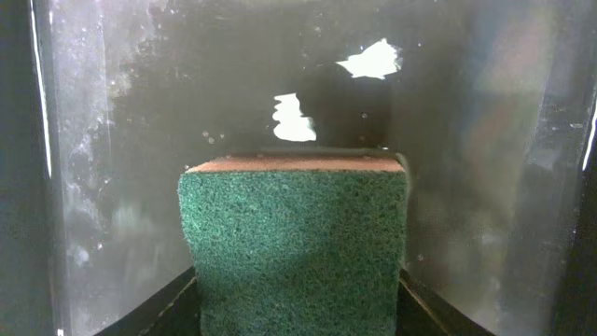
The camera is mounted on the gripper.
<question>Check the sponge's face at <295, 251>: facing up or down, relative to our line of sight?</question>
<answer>Down.</answer>
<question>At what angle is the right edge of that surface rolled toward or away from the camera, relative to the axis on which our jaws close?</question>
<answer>Toward by 5°.</answer>
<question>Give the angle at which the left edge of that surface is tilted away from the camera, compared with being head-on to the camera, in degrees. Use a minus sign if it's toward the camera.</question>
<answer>6</answer>
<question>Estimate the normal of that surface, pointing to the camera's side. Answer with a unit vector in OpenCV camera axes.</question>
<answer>x=-0.09, y=0.19, z=-0.98</answer>
